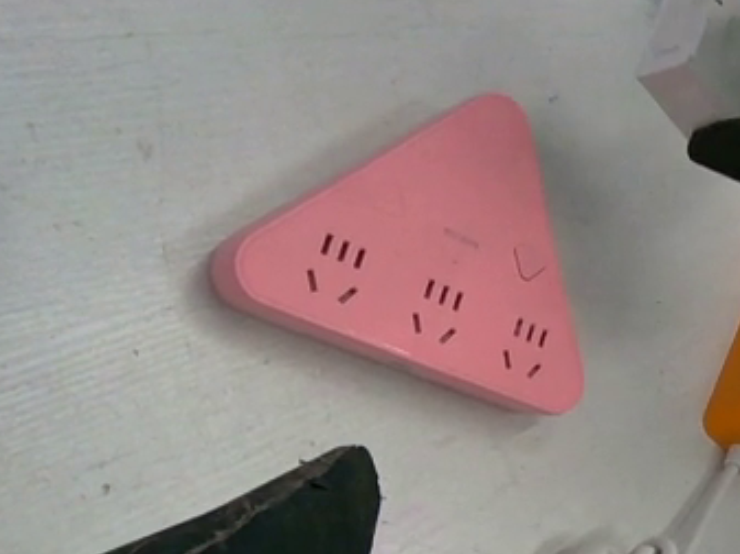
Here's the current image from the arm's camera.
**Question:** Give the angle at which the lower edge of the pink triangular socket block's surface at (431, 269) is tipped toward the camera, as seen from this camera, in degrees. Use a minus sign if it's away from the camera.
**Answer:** 5

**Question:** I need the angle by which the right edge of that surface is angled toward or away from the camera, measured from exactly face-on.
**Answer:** 25 degrees away from the camera

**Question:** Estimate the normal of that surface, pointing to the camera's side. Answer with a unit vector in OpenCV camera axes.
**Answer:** x=0.37, y=-0.08, z=-0.93

